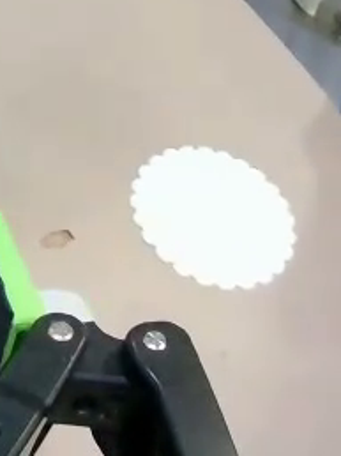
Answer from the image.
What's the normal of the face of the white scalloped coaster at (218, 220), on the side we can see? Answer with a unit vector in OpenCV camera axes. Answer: x=0.31, y=-0.66, z=-0.69
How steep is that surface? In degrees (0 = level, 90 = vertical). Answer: 1°
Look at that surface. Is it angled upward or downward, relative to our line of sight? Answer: up
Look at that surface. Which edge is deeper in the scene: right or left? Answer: right
